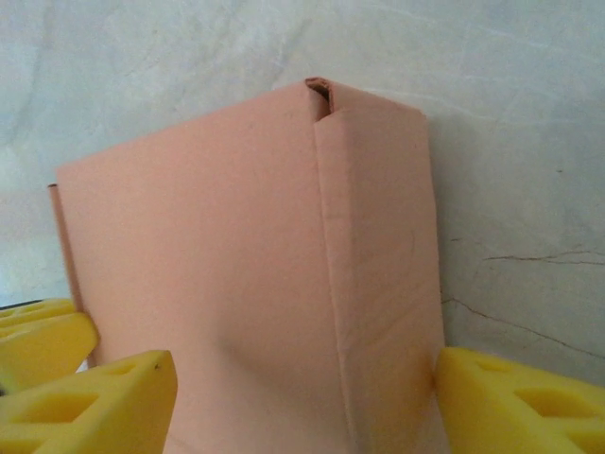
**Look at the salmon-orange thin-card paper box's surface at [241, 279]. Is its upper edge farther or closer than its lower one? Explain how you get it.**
Normal (right, down, forward): x=-0.64, y=0.18, z=-0.75
Result: closer

